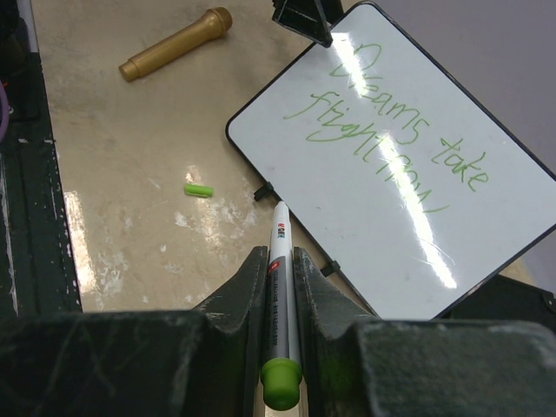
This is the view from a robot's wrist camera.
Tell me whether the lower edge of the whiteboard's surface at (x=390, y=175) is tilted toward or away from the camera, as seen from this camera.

toward

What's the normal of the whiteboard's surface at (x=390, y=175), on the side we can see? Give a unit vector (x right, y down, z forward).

(-0.23, -0.08, -0.97)

